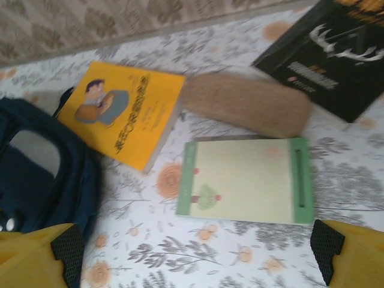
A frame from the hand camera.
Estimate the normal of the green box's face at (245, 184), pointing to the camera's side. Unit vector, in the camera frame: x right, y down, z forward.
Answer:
(-0.31, -0.37, -0.88)
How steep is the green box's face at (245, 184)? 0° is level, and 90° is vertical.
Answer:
2 deg
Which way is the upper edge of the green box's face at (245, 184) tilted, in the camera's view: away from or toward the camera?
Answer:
away
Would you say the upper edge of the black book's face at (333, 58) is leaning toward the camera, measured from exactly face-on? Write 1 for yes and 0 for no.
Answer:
0
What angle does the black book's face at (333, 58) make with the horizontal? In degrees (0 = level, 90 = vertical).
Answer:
0 deg
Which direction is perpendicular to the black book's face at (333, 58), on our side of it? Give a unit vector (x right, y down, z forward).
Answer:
(-0.30, -0.40, -0.87)
